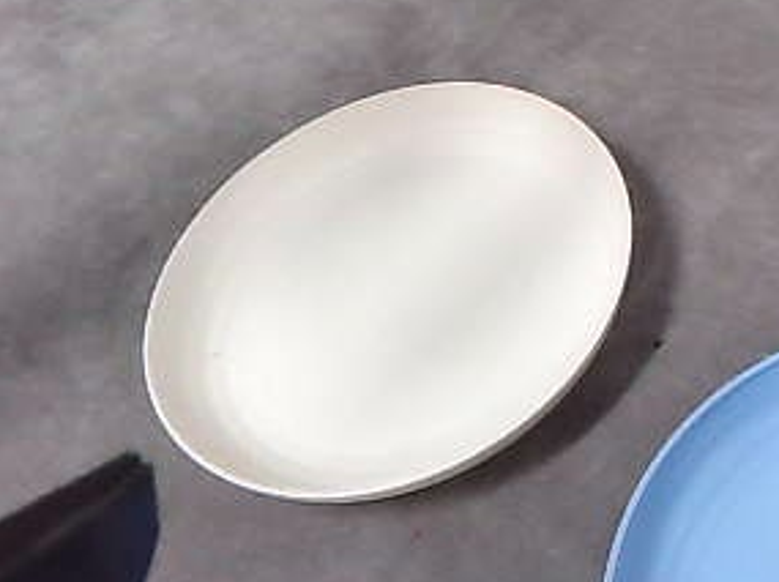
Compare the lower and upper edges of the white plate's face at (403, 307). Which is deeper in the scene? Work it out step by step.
Normal (right, down, forward): (-0.39, -0.58, -0.71)
Result: The upper edge.
